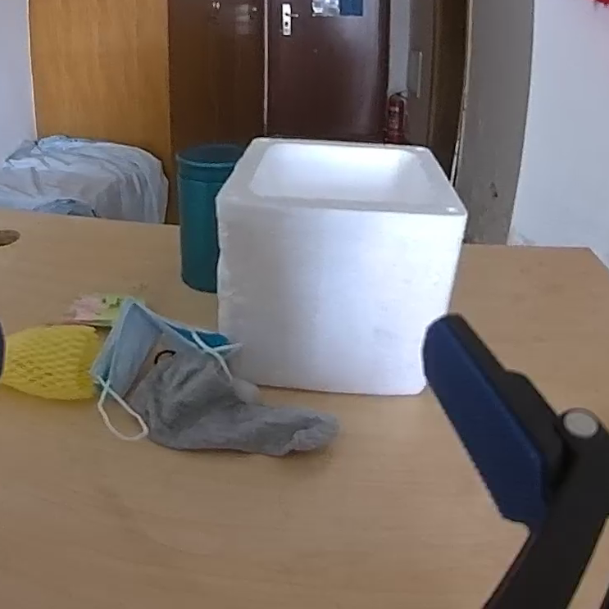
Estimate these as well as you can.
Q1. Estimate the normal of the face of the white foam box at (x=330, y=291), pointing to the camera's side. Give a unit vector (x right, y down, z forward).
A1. (-0.09, 0.54, -0.84)

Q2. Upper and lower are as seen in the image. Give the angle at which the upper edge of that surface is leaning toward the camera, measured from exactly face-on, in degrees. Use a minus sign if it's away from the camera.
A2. 31

